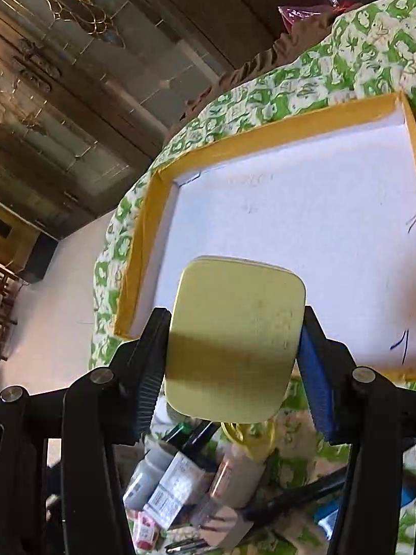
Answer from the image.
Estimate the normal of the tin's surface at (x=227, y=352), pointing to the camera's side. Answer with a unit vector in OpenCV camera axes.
x=-0.06, y=0.13, z=-0.99
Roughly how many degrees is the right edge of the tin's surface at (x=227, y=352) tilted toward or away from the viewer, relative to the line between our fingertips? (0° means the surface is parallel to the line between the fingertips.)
0 degrees
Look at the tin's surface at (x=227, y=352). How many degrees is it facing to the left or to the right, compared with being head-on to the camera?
0 degrees
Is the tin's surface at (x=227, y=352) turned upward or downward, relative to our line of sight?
down
